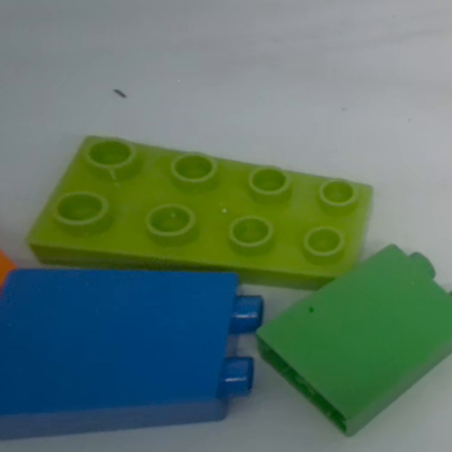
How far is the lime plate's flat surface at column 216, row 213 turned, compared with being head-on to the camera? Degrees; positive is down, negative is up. -34
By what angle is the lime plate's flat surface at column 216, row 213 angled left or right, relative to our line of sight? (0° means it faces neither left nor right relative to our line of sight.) 6° left
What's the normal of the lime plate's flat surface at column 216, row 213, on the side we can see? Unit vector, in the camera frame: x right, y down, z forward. (-0.09, -0.55, -0.83)
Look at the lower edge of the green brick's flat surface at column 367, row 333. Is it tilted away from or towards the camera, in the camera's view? Towards the camera
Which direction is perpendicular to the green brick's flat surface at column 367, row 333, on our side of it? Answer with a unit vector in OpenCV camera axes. (-0.07, -0.50, -0.87)
